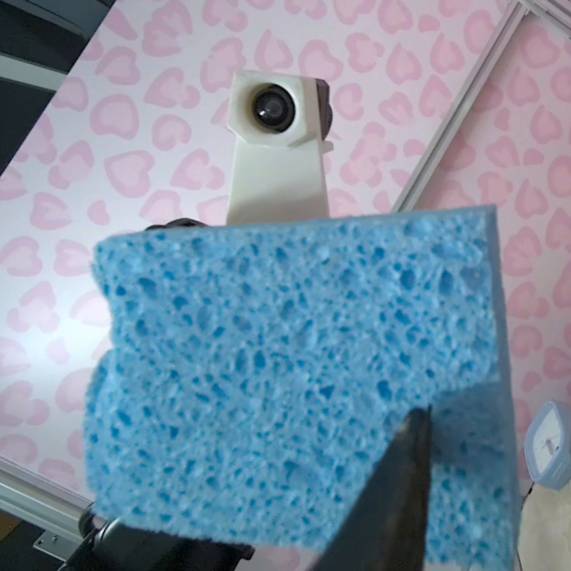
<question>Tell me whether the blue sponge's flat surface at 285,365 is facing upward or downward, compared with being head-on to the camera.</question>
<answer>downward</answer>
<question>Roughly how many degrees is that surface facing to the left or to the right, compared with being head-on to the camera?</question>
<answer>41 deg to the left</answer>
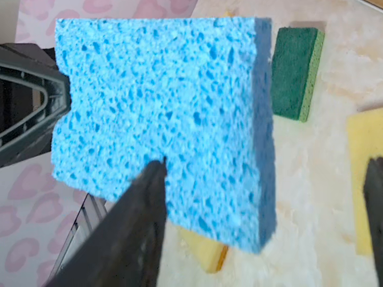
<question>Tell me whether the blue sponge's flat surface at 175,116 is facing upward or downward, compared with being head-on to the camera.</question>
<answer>downward</answer>
